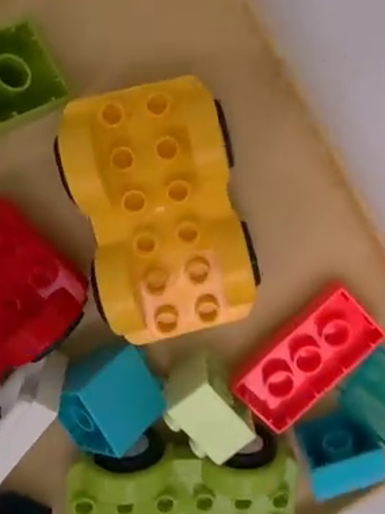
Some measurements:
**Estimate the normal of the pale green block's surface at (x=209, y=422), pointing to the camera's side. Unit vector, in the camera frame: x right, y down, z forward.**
x=0.00, y=0.26, z=-0.97

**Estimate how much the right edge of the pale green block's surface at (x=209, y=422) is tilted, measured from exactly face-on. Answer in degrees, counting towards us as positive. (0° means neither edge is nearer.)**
-3

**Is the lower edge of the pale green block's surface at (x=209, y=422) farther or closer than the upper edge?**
farther

